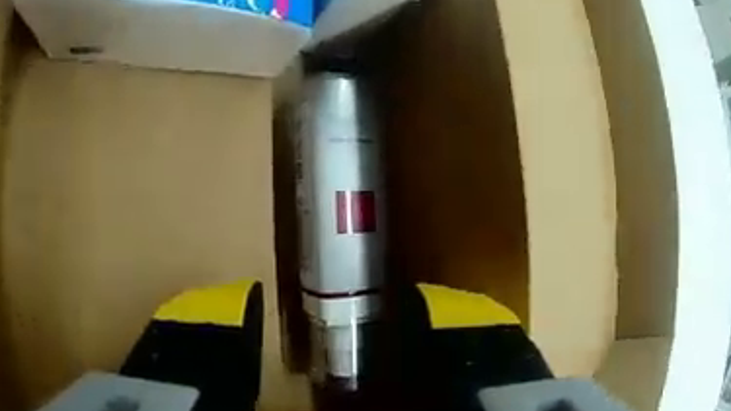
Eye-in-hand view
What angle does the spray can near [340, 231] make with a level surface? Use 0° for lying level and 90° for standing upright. 1 degree
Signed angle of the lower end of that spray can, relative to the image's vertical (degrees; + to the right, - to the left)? 2
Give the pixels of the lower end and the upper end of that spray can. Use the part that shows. [343, 388] and [335, 72]
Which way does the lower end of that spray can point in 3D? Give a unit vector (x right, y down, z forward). x=0.04, y=1.00, z=0.00
